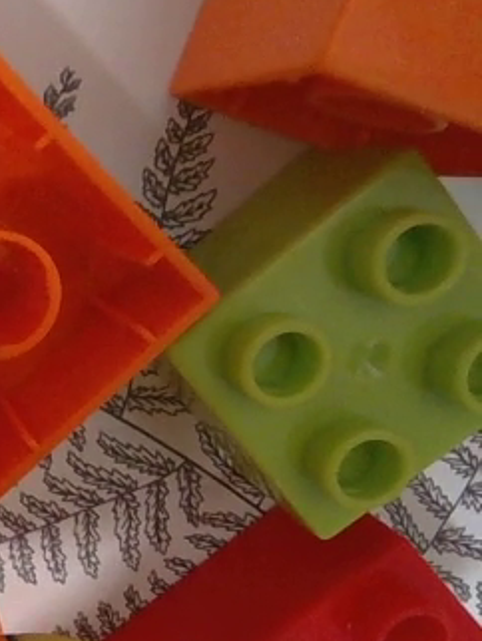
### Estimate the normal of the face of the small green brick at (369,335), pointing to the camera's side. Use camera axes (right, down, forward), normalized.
x=0.45, y=0.20, z=-0.87

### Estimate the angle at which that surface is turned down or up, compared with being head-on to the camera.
15 degrees down.

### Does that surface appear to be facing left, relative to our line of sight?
No.

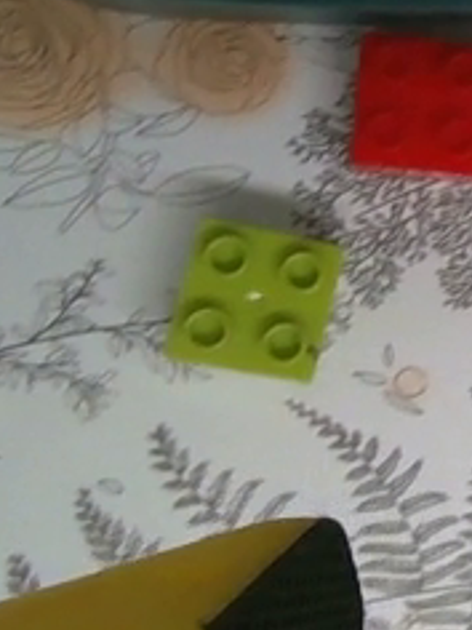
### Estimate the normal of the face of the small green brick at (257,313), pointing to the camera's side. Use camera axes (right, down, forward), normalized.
x=-0.04, y=0.02, z=-1.00

